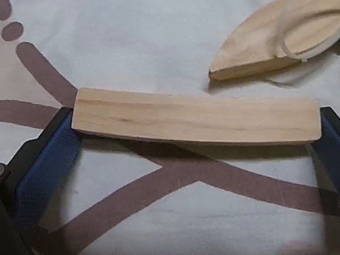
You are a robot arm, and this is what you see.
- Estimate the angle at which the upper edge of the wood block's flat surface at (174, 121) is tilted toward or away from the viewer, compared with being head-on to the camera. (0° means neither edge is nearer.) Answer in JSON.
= {"direction": "away", "degrees": 12}
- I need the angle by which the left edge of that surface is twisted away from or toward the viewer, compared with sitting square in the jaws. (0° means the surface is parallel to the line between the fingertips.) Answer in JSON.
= {"direction": "away", "degrees": 2}
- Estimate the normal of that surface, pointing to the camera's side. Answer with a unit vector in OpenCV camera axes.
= [-0.10, -0.18, -0.98]
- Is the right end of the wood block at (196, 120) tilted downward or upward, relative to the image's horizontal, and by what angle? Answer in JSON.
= {"direction": "down", "degrees": 2}
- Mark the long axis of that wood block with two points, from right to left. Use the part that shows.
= (320, 119) and (73, 109)
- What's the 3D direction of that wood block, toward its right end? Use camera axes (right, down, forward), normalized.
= [0.99, 0.06, -0.10]
